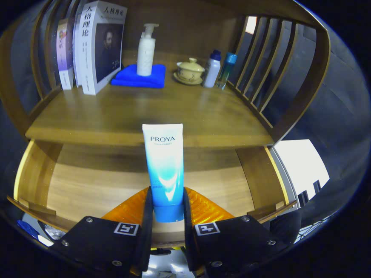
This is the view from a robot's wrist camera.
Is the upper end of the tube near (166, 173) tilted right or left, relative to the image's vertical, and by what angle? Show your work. Ends: upper (163, 123); lower (169, 222)
Result: 3 degrees left.
